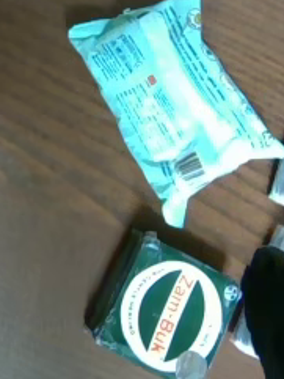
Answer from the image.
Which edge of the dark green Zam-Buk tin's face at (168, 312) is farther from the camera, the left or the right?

right

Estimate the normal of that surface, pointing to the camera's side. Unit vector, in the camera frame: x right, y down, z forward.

(0.37, 0.03, -0.93)

